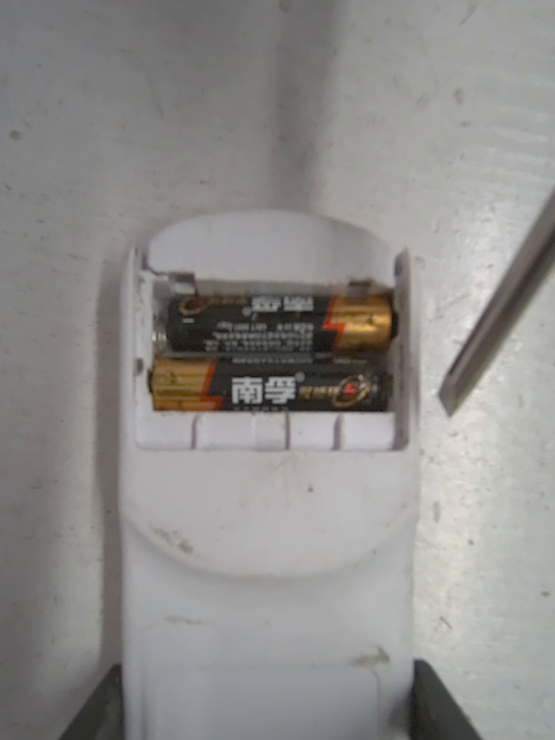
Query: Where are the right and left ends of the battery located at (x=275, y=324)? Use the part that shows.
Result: (x=395, y=325) and (x=158, y=324)
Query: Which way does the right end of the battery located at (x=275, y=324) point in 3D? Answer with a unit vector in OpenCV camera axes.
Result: (1.00, 0.00, 0.04)
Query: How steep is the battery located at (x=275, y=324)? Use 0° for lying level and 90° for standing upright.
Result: 2 deg
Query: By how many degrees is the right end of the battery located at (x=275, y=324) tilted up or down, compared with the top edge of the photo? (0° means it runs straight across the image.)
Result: 0 deg
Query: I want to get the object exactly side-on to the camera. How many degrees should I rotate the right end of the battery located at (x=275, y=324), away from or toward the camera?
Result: Turn it 2 deg toward the camera
